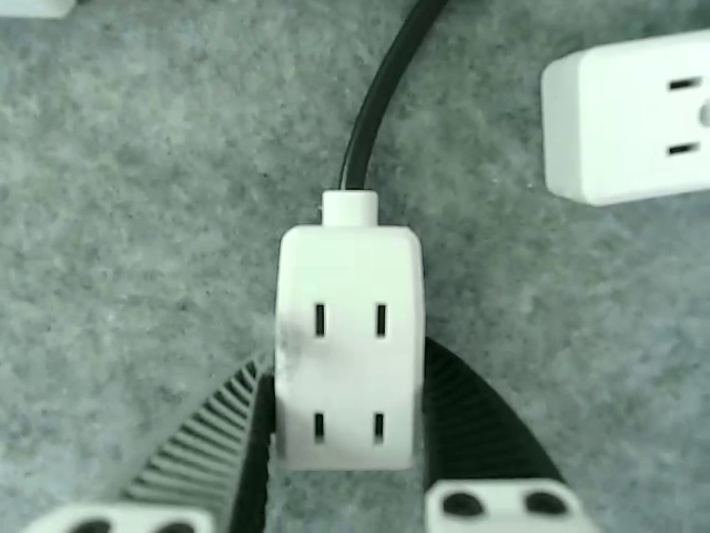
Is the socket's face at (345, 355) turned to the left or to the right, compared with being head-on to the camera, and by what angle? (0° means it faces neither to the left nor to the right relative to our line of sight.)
Left by 4°

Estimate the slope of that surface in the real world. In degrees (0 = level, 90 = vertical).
15°

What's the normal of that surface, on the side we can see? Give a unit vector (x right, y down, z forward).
(-0.05, 0.06, -1.00)

